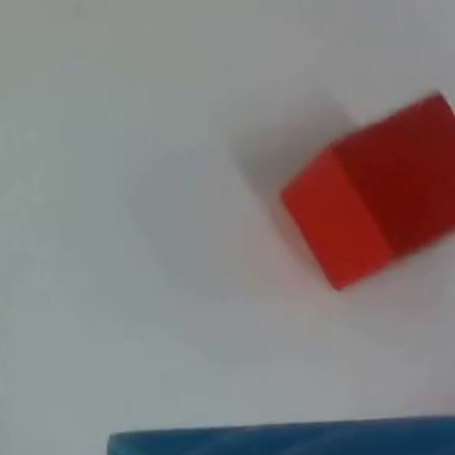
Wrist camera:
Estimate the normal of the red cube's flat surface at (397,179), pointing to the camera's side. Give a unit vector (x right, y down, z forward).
[0.28, -0.31, -0.91]
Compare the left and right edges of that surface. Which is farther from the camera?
the right edge
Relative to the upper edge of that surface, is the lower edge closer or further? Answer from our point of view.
closer
